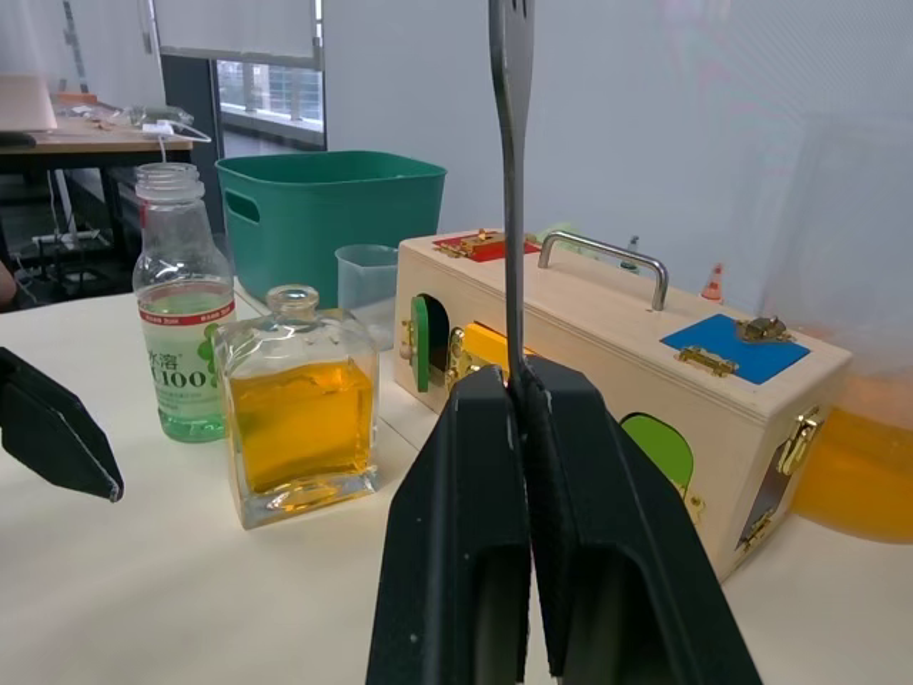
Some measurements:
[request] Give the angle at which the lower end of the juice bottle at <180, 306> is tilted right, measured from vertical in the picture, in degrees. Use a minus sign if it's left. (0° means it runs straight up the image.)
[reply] 4
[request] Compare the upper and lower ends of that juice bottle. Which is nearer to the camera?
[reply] upper
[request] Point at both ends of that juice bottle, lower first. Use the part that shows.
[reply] <189, 444> and <171, 163>
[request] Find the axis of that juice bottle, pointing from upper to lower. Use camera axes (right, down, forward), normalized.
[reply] [-0.06, 0.96, 0.27]
